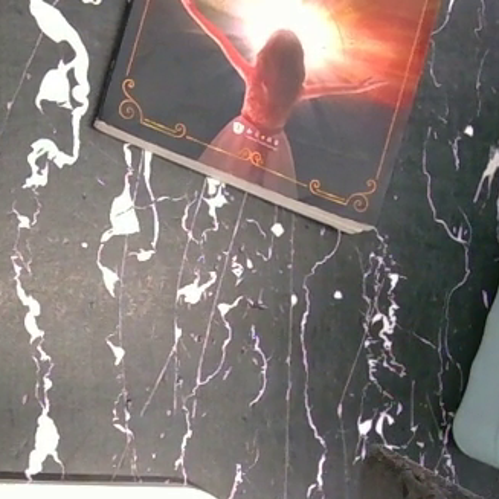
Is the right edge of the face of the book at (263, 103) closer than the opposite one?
no
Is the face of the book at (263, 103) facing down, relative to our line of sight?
no
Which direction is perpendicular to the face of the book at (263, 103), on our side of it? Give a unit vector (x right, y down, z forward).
[0.40, -0.11, -0.91]
